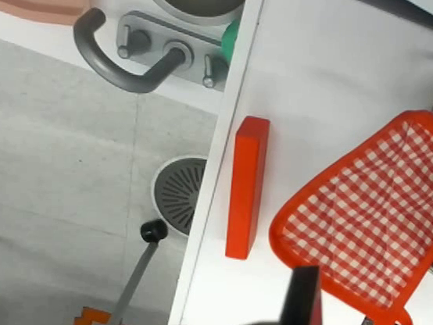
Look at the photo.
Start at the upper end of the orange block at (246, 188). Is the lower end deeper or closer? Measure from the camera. Deeper
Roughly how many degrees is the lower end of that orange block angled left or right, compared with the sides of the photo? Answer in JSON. {"direction": "left", "degrees": 6}
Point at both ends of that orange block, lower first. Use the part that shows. (239, 259) and (253, 116)
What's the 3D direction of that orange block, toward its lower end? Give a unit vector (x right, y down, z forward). x=-0.07, y=0.90, z=0.44
